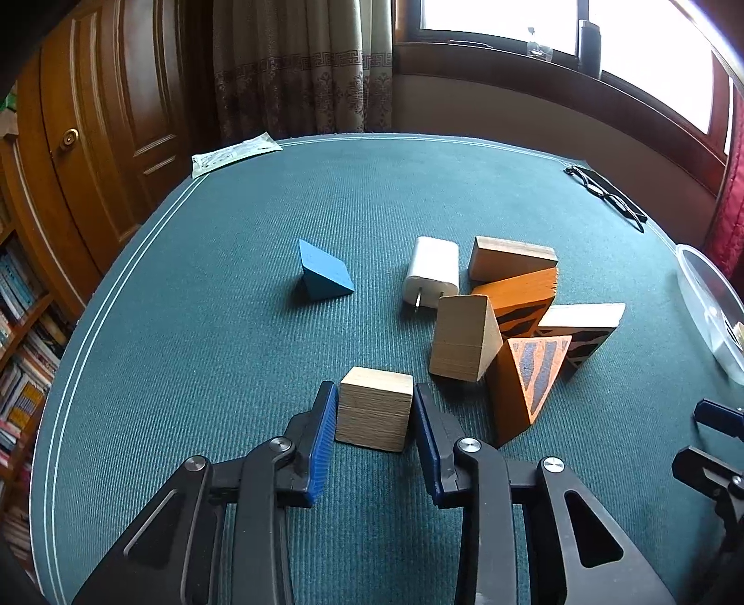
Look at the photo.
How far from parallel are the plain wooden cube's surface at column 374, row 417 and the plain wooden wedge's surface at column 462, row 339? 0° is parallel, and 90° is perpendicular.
43 deg

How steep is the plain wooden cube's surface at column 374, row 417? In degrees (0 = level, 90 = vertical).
44 deg

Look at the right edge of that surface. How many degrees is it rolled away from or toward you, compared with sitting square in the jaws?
10 deg toward me

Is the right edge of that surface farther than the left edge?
No

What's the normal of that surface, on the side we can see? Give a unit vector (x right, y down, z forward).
[-0.16, 0.01, -0.99]

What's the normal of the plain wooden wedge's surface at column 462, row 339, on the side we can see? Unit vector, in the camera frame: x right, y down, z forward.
[-0.76, -0.17, -0.62]

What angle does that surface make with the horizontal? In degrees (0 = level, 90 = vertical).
55 deg

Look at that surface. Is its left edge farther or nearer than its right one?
Farther

